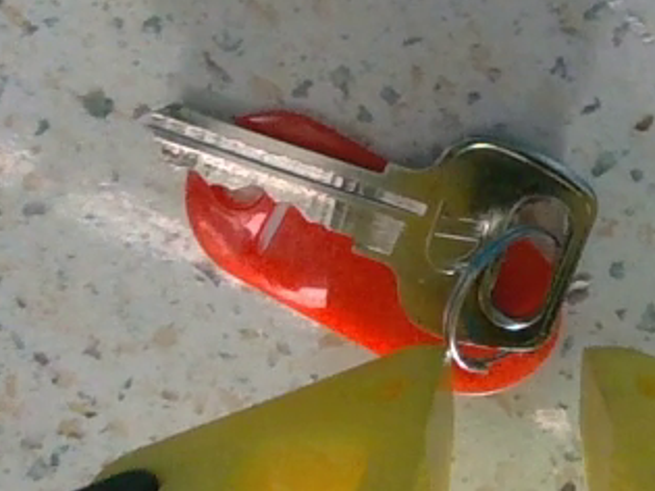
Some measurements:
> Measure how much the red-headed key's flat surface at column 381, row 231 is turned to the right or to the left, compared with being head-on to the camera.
To the left by 12°
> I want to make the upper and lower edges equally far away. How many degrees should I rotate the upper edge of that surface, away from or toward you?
Turn it away from me by 13°
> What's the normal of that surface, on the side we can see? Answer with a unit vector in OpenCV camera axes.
x=-0.27, y=0.24, z=-0.93
